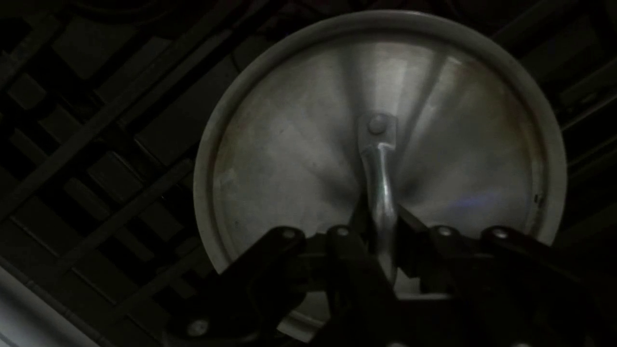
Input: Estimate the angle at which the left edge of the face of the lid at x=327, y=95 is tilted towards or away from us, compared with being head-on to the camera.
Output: away from us by 3 degrees
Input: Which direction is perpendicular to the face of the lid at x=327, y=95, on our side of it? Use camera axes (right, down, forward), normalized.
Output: x=-0.10, y=0.18, z=-0.98
